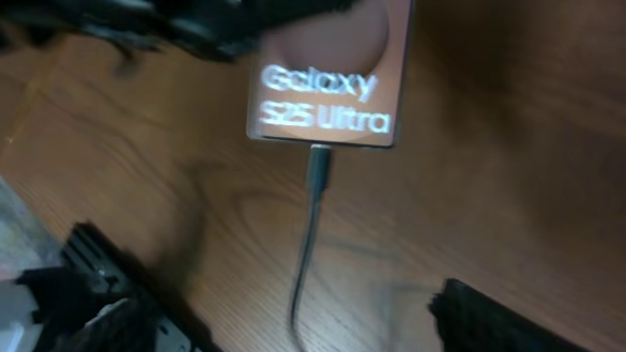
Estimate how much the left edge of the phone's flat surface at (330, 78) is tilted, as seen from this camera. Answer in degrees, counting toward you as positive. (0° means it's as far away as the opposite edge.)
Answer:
0
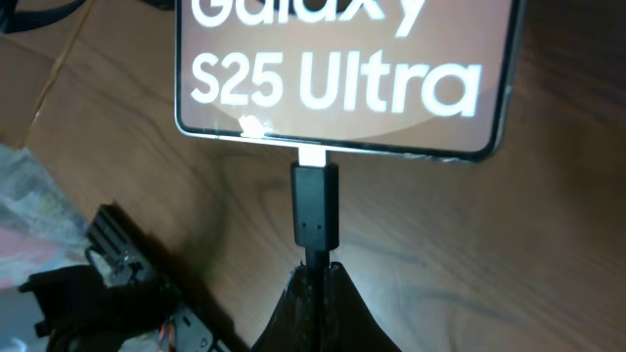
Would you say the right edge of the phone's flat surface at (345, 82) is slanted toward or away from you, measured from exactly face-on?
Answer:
toward
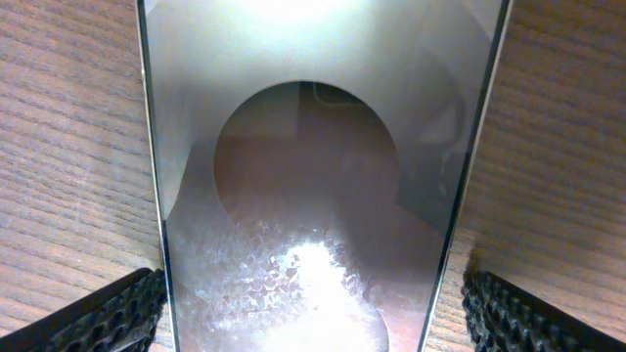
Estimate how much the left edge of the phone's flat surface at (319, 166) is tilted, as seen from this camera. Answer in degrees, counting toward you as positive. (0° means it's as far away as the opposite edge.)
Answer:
-2
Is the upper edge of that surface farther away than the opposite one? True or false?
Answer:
false
